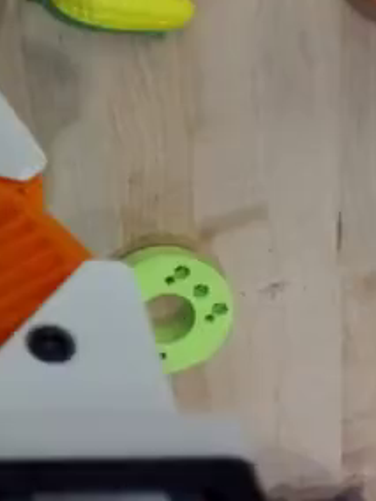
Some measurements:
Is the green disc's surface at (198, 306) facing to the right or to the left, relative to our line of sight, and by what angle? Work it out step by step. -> Normal (right, down, forward): x=0.35, y=0.41, z=-0.84
Result: 24° right
